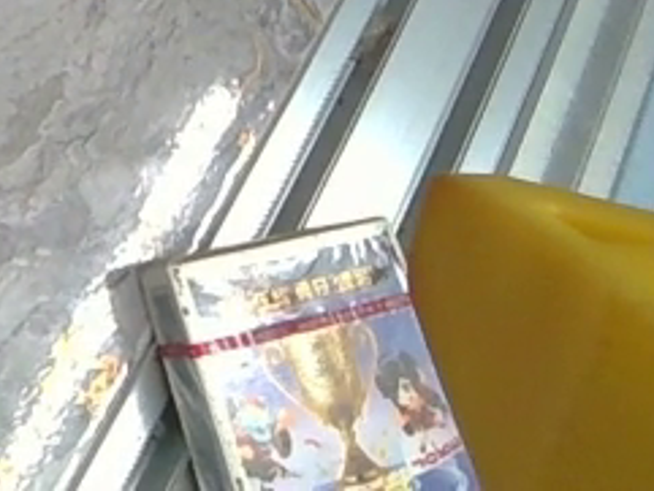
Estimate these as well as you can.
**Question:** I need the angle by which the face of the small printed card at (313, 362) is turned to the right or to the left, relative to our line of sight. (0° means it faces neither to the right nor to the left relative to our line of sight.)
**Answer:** to the right by 29°

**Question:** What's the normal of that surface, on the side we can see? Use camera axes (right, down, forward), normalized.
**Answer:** (0.50, -0.13, -0.86)

